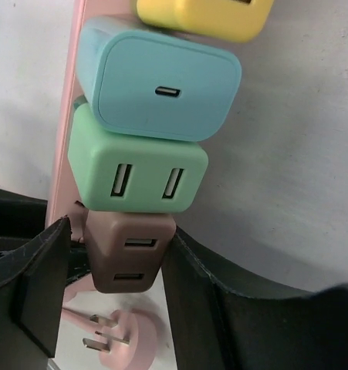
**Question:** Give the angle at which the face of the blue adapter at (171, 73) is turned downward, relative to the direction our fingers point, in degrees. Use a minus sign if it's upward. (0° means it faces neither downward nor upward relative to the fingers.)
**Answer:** -18

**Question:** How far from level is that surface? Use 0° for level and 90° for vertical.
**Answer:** 54°.

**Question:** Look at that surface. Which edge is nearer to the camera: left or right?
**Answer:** Left.

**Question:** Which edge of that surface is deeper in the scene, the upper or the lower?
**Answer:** Lower.

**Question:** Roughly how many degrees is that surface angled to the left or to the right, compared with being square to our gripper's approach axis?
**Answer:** 9° right.

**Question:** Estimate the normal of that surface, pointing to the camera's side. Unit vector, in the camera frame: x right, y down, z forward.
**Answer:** [0.30, 0.51, -0.80]

